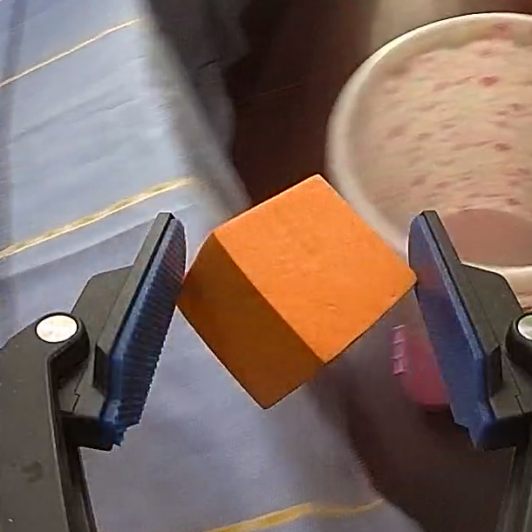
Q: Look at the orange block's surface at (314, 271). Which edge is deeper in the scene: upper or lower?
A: upper
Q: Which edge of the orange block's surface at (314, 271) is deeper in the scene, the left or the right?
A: right
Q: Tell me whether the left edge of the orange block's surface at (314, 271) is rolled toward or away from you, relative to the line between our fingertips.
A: toward
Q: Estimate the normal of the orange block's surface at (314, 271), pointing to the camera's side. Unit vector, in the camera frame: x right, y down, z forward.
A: (0.13, -0.56, -0.82)
